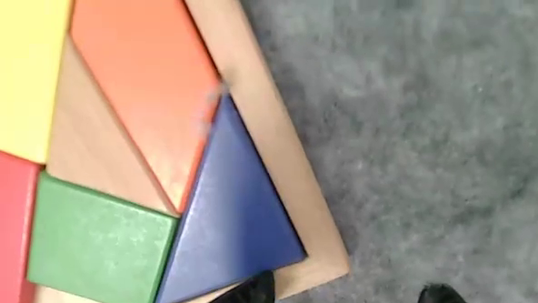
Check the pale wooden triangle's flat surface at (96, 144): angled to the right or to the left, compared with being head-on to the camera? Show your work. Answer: Normal (right, down, forward): [-0.09, 0.26, -0.96]
Result: To the left
